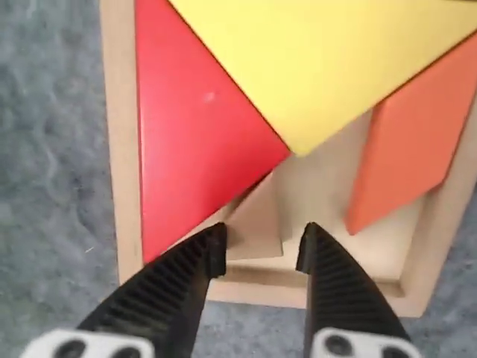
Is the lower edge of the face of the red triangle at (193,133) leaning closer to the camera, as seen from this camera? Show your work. Normal (right, down, forward): x=-0.03, y=0.36, z=-0.93
Result: no
